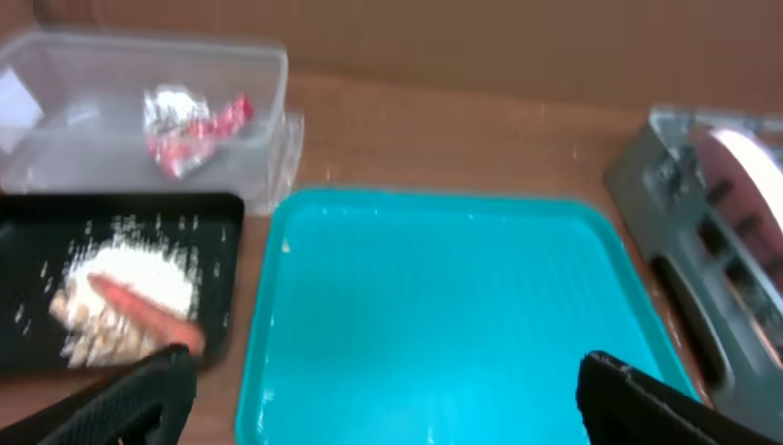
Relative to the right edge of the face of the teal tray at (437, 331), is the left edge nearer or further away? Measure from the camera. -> nearer
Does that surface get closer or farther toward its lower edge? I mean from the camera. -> closer
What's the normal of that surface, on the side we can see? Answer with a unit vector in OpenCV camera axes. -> x=0.12, y=-0.63, z=-0.77
